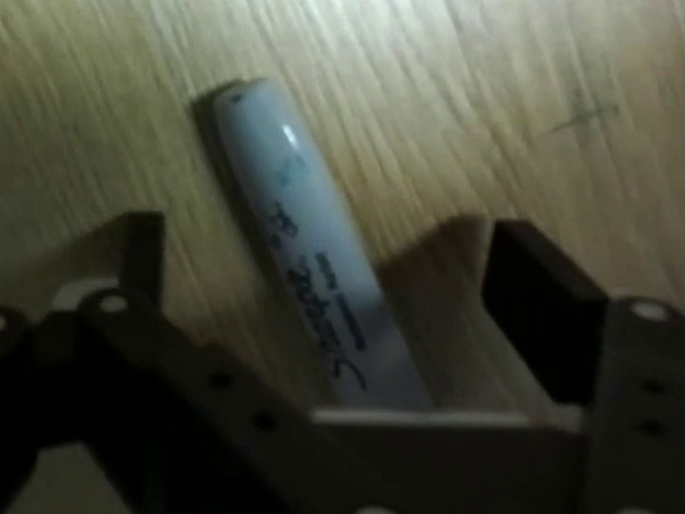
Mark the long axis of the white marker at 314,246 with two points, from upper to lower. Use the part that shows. 237,83 and 398,422
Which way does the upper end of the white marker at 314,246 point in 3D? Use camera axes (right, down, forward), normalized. [-0.38, -0.84, -0.40]
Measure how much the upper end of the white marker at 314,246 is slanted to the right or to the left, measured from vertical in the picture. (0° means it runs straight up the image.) 25 degrees to the left
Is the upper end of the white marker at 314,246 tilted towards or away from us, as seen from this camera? Towards us
